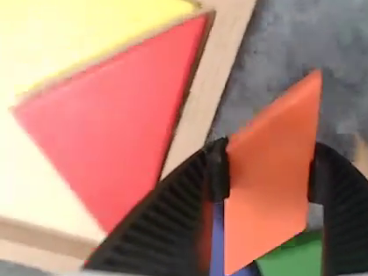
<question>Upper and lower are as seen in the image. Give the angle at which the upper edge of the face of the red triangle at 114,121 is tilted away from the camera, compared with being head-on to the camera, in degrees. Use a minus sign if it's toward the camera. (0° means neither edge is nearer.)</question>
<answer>-25</answer>
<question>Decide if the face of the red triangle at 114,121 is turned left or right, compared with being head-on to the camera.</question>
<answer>left</answer>
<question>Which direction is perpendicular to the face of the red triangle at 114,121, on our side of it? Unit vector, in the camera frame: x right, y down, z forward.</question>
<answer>(-0.17, 0.45, -0.88)</answer>
